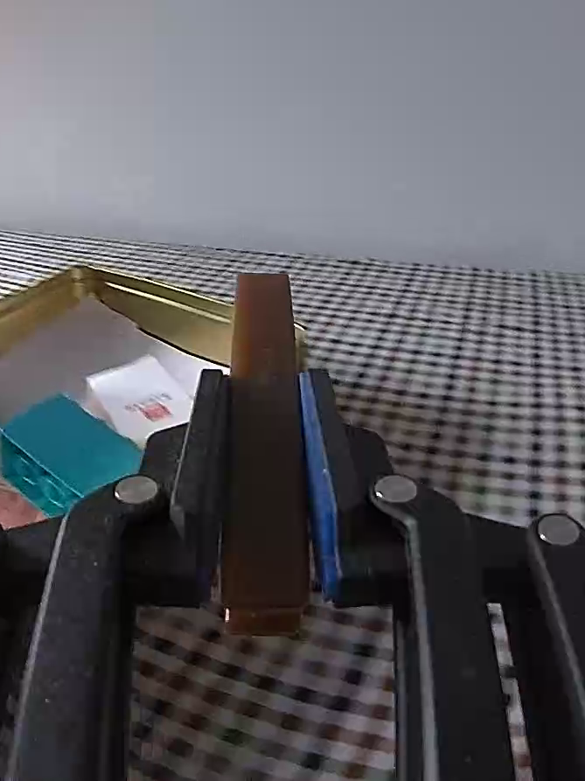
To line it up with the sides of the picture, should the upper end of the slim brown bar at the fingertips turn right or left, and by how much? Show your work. Ends: upper (x=262, y=273); lower (x=268, y=636)
Result: turn it 1° right
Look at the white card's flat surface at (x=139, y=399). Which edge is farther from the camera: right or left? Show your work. Normal (right, down, forward): [-0.08, -0.83, -0.56]
Result: the left edge
